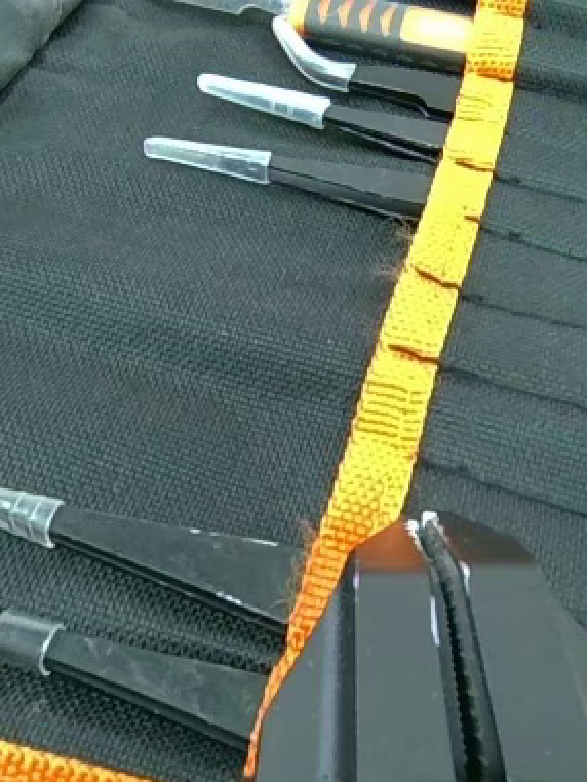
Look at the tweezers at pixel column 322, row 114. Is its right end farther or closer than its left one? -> Closer.
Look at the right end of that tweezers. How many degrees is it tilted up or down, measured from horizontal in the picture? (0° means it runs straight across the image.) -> Down by 15°.
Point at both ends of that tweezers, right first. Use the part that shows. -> column 443, row 146 and column 197, row 81
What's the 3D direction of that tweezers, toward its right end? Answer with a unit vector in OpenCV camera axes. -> x=0.93, y=0.29, z=-0.23
